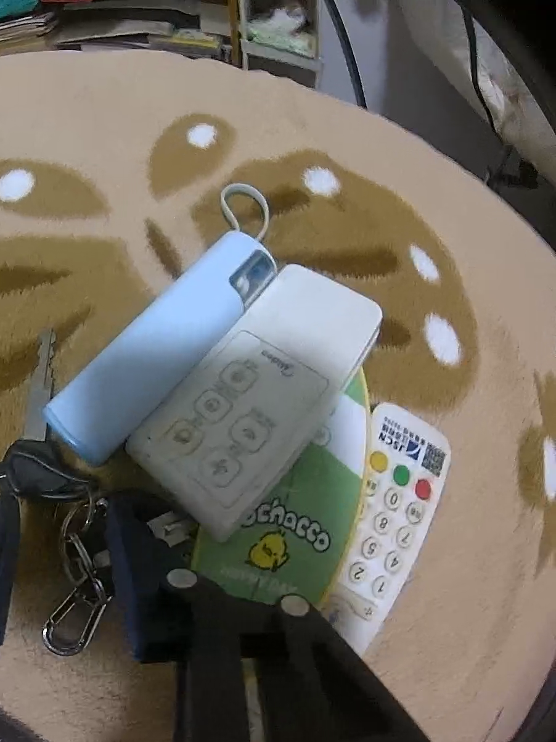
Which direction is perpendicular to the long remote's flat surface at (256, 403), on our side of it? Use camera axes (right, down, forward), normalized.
(0.12, -0.52, -0.85)
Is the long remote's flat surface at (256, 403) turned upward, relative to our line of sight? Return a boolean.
True
